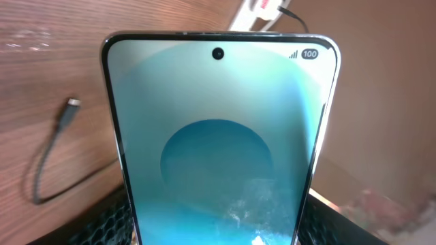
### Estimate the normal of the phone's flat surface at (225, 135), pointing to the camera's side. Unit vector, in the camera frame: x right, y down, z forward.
x=-0.01, y=0.39, z=-0.92

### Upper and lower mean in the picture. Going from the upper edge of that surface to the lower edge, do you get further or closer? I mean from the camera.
Further.

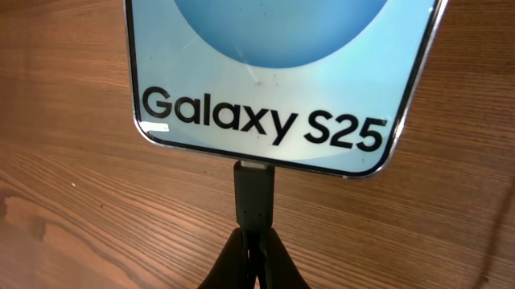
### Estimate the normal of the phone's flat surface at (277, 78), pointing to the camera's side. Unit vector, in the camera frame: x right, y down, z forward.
x=-0.19, y=0.36, z=-0.91

